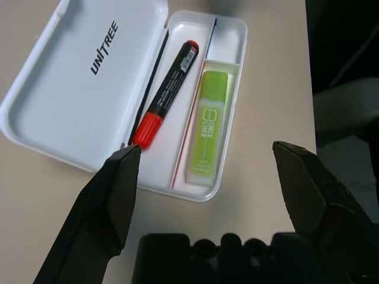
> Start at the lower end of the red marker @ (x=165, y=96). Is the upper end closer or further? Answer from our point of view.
further
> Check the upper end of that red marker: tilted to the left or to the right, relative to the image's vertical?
right
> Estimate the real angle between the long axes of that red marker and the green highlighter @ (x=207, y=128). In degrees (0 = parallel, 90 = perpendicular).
15 degrees
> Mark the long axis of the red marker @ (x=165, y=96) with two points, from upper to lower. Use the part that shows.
(x=194, y=41) and (x=138, y=147)
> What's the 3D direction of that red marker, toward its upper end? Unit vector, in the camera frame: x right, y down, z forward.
(0.38, -0.86, 0.33)
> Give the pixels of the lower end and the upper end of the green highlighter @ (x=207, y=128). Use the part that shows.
(x=201, y=184) and (x=214, y=71)
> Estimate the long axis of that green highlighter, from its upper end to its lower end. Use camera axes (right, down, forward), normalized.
(-0.13, 0.93, -0.36)
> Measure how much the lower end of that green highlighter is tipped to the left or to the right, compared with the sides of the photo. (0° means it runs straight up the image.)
left by 7 degrees
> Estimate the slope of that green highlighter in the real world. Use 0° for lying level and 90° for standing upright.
1 degree
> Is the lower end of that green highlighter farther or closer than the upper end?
closer
